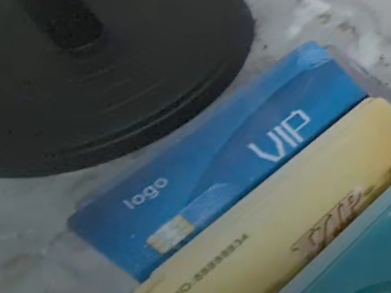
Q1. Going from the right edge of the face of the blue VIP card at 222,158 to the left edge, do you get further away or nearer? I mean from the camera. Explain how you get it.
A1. Normal (right, down, forward): x=0.15, y=0.03, z=-0.99
Result: nearer

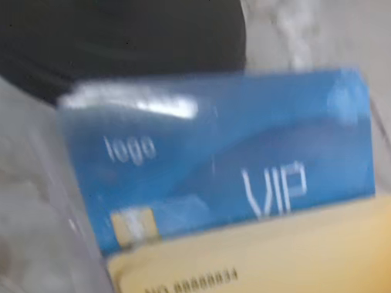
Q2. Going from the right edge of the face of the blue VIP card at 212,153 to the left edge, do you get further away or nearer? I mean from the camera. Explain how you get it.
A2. Normal (right, down, forward): x=0.30, y=-0.07, z=-0.95
Result: nearer

